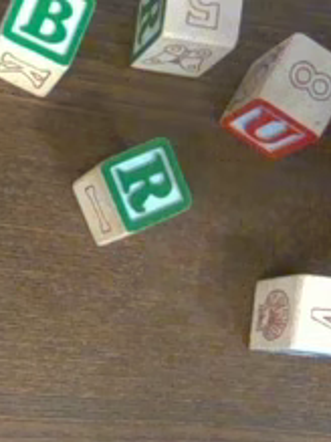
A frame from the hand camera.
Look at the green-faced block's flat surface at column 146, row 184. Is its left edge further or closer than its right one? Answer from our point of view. Closer.
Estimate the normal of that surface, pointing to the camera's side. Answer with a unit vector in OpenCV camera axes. [0.44, -0.16, -0.89]
